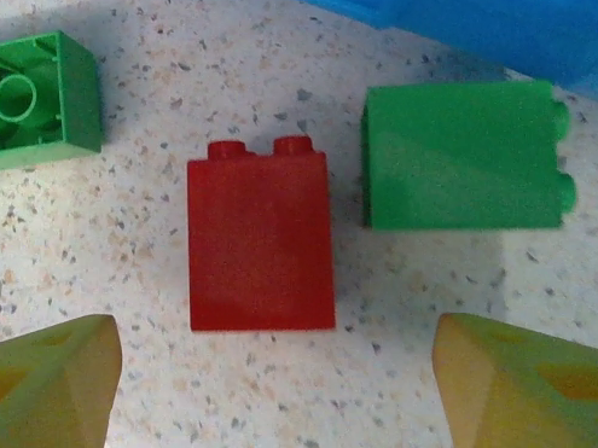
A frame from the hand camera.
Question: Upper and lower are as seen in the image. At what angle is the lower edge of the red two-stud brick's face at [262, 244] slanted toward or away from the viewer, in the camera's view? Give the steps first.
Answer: Normal (right, down, forward): x=-0.10, y=0.00, z=-1.00
Result: 3 degrees away

